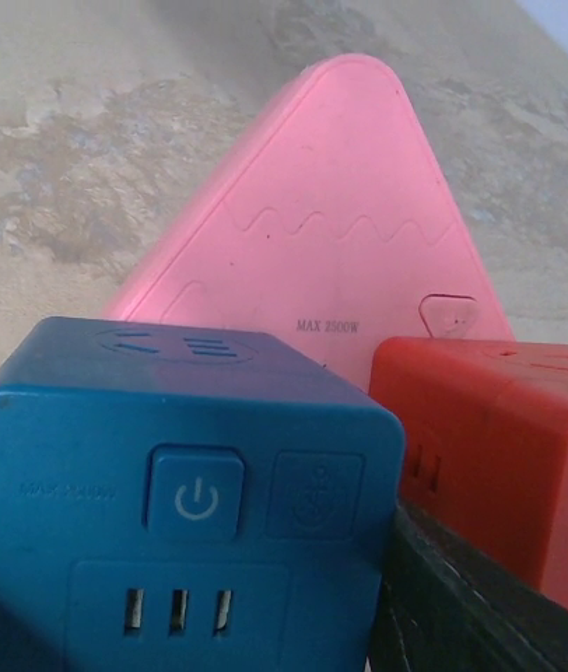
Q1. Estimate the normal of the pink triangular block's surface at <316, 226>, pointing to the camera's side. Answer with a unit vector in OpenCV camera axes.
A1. x=0.32, y=0.16, z=-0.93

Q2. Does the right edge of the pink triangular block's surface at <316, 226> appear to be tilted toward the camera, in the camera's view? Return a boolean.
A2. False

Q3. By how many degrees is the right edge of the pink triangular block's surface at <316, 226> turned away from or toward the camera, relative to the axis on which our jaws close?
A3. 8 degrees away from the camera

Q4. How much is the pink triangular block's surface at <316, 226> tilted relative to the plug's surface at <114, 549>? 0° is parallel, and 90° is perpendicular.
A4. 2 degrees

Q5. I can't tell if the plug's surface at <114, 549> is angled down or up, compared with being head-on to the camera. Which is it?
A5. Down

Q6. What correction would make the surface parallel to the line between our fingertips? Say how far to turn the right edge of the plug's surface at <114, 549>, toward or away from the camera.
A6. Turn it 7 degrees toward the camera

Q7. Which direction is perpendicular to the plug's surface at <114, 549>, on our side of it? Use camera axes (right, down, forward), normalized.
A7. x=0.30, y=0.15, z=-0.94

